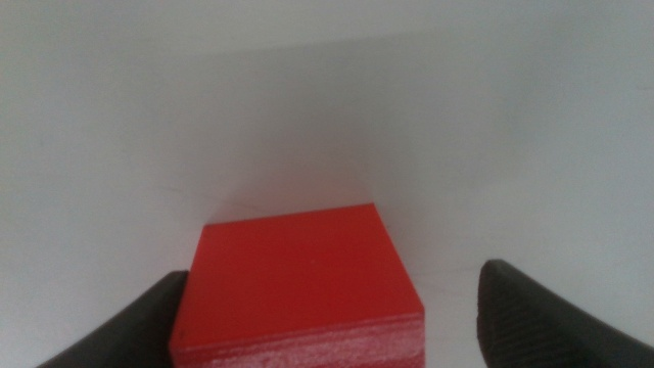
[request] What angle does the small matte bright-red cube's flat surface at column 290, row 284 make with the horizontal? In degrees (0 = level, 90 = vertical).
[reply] 89 degrees
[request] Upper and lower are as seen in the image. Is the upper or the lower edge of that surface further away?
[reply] the upper edge
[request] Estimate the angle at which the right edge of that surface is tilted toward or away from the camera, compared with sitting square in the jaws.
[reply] toward the camera by 2 degrees
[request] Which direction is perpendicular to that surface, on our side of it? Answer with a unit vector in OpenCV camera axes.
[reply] (-0.08, -0.91, -0.40)
